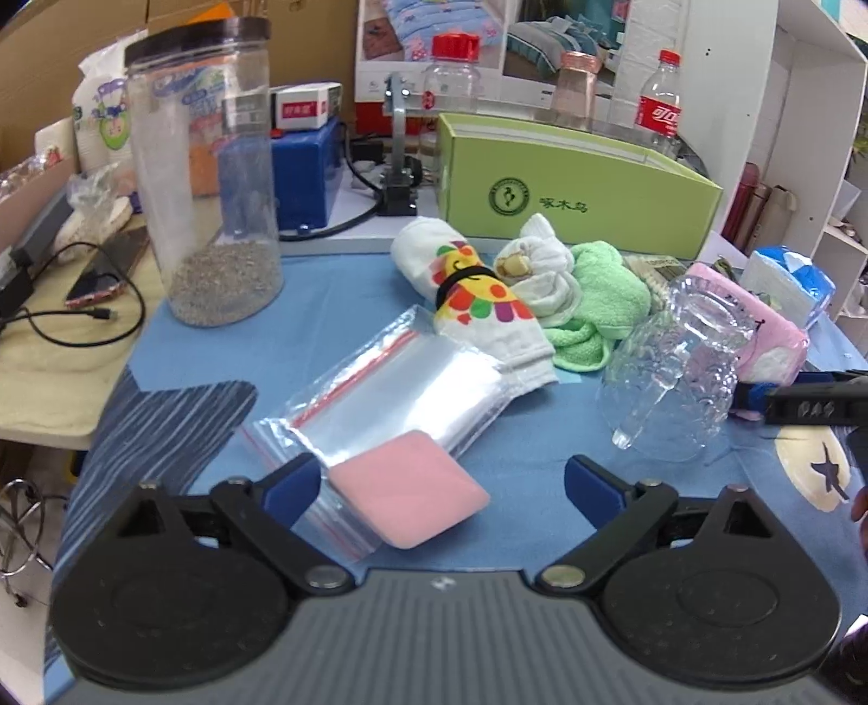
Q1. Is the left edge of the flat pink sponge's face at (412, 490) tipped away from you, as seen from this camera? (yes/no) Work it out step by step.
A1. Normal (right, down, forward): (0.17, -0.73, -0.66)
Result: no

